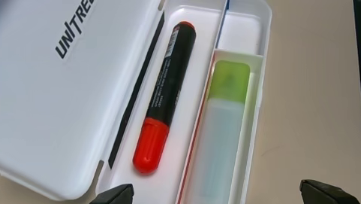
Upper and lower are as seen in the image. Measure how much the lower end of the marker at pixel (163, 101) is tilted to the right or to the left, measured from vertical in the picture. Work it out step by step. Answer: Ends: lower (141, 173); upper (188, 22)
Result: To the left by 17°
